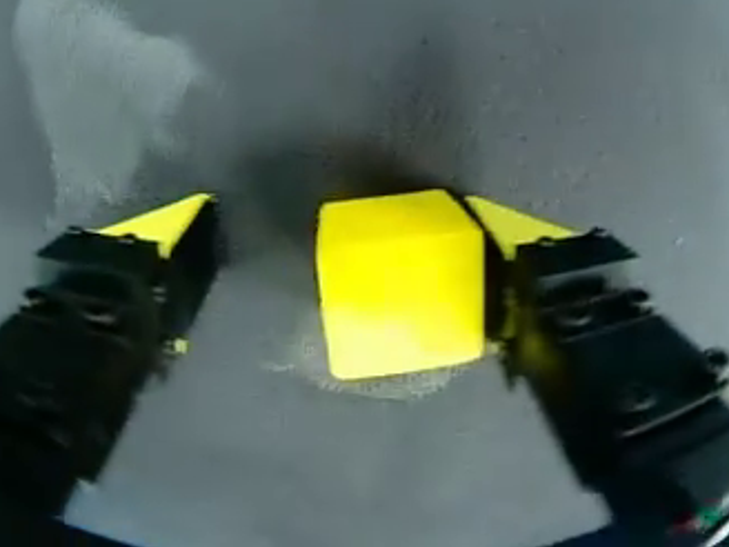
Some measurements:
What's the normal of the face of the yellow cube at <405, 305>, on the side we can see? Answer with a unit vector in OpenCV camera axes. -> (0.07, 0.39, -0.92)
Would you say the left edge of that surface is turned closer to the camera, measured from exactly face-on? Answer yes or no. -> Yes.
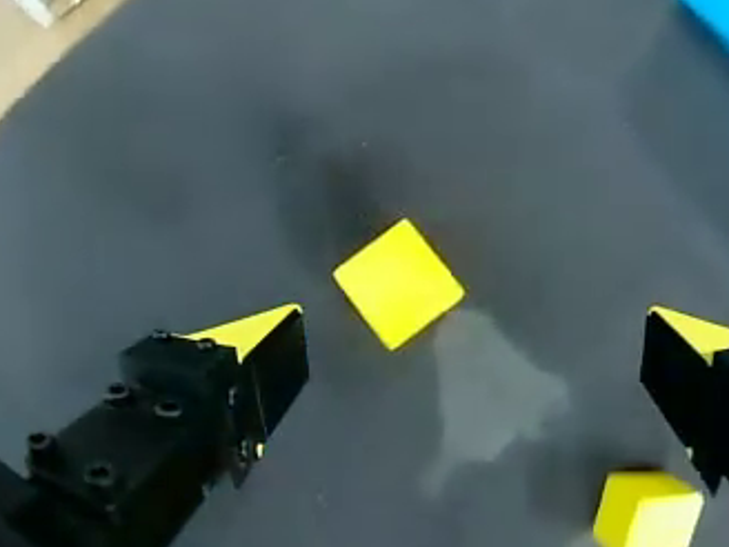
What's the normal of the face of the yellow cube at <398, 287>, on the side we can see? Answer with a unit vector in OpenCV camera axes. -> (-0.07, 0.01, -1.00)
